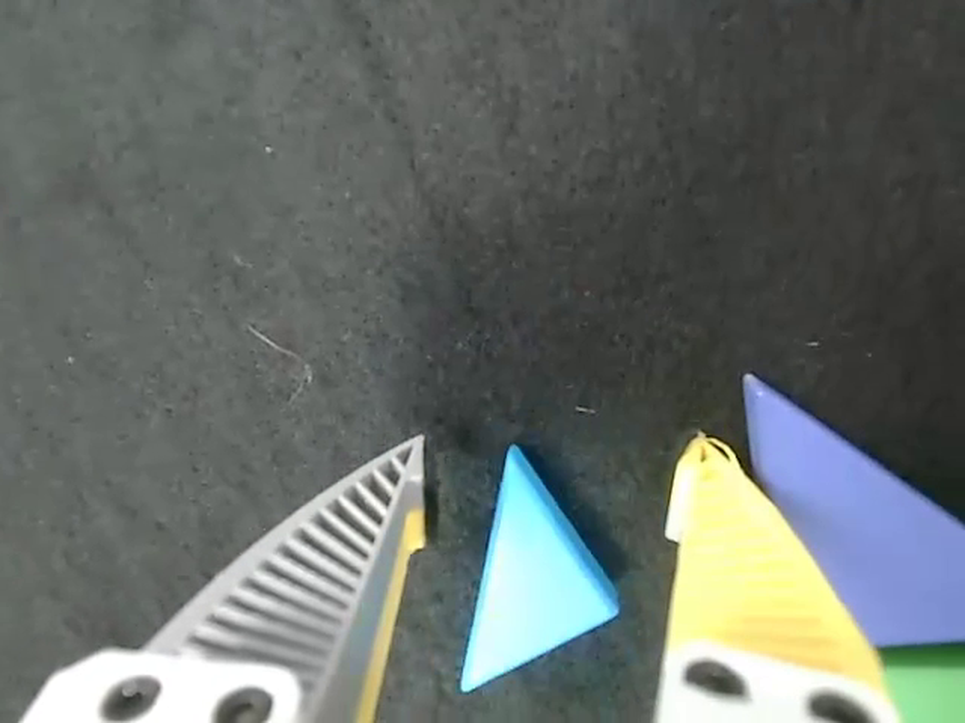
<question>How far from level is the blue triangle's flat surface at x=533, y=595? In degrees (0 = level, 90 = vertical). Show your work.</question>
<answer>Normal (right, down, forward): x=-0.21, y=0.16, z=-0.96
Up: x=-0.17, y=0.23, z=-0.96
Result: 4°.</answer>
